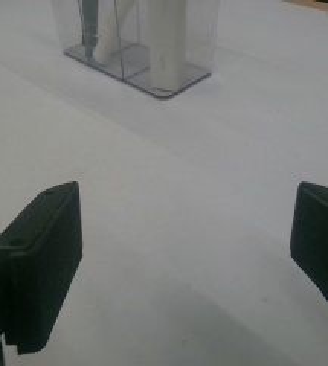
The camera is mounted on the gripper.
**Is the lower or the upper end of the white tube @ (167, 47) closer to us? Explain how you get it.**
Ends: upper (168, 0); lower (167, 90)
Axis, lower to upper (right, down, forward): [0.00, -0.68, -0.73]
Result: upper

